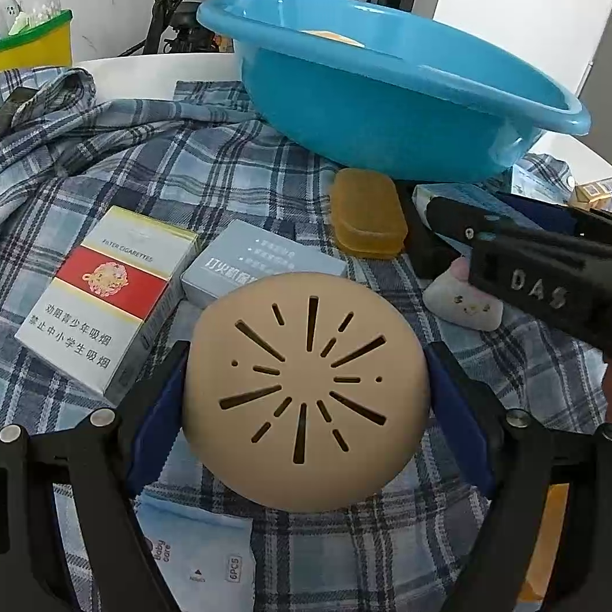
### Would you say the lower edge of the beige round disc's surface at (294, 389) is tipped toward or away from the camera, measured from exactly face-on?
toward

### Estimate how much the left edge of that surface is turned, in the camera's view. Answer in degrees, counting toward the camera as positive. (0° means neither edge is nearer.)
1

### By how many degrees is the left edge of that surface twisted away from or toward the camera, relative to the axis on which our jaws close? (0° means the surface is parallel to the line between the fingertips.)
toward by 2 deg

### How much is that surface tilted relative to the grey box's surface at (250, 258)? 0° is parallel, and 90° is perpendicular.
6 deg

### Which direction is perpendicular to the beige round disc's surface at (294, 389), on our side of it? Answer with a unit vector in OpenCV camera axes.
x=0.04, y=-0.50, z=-0.86

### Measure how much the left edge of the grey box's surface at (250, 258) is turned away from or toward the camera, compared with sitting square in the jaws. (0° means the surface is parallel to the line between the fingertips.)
toward by 5 deg

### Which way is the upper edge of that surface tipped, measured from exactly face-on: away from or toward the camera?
away

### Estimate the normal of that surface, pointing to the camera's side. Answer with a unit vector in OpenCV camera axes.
x=0.10, y=-0.57, z=-0.82

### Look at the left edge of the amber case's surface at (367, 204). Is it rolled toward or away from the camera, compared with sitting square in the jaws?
toward

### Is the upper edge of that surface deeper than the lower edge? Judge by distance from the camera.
yes

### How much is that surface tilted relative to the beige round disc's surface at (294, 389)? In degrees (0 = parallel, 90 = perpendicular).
6 deg

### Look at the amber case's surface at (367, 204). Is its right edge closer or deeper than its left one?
deeper

